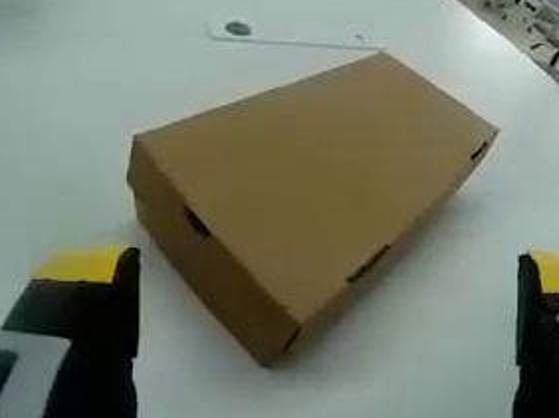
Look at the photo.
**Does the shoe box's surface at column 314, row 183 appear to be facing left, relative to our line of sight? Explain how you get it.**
Normal (right, down, forward): (0.22, -0.60, -0.77)
Result: Nope

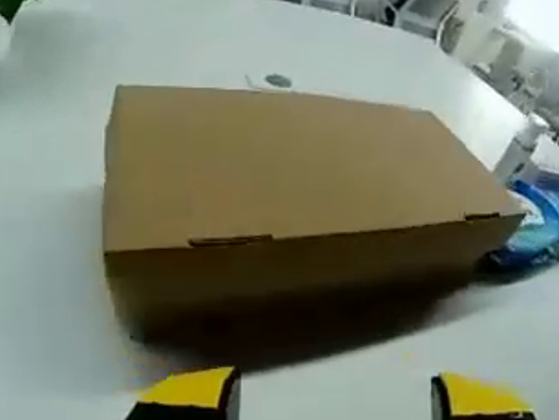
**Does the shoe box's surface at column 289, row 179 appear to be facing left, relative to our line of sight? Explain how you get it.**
Normal (right, down, forward): (0.22, -0.71, -0.67)
Result: Nope

